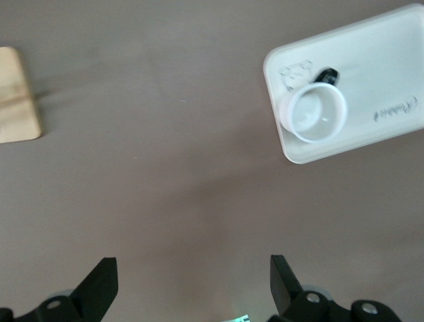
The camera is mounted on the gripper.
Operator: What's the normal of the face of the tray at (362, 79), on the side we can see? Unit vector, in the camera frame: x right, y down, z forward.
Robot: (0.04, 0.25, -0.97)
